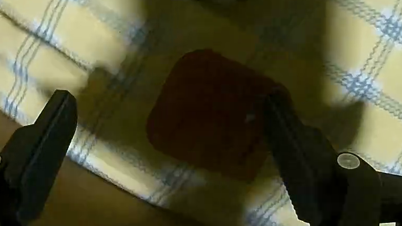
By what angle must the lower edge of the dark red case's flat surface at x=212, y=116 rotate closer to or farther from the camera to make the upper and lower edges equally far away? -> Turn it 23 degrees closer to the camera.
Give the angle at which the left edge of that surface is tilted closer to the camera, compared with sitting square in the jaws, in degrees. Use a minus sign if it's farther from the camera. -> -14
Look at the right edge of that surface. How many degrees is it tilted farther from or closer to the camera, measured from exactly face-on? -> 7 degrees closer.
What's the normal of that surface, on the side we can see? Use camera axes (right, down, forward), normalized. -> (-0.14, 0.37, -0.92)
